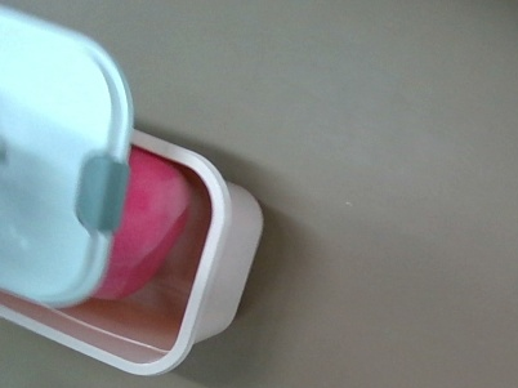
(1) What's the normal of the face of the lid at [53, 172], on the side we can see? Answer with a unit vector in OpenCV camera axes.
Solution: (-0.47, -0.06, -0.88)
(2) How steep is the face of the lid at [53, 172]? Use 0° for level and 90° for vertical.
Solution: 3°
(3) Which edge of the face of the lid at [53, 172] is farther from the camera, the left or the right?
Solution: left
